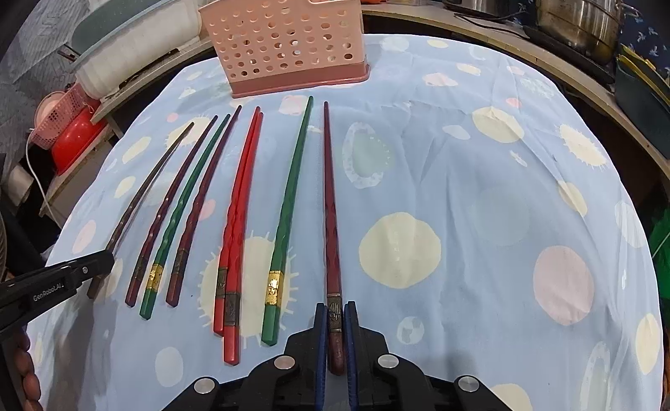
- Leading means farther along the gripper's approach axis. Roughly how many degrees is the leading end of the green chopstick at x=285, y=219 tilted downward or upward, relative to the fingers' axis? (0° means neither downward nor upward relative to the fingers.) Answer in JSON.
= {"direction": "up", "degrees": 45}
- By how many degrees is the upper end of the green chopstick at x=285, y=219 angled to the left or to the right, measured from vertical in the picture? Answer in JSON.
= {"direction": "right", "degrees": 10}
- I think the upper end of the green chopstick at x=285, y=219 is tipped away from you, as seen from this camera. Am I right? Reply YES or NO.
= YES
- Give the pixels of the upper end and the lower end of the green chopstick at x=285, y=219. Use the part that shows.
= x=311, y=96 and x=268, y=345
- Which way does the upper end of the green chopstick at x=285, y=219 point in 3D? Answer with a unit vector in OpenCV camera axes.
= [0.03, -0.77, 0.64]
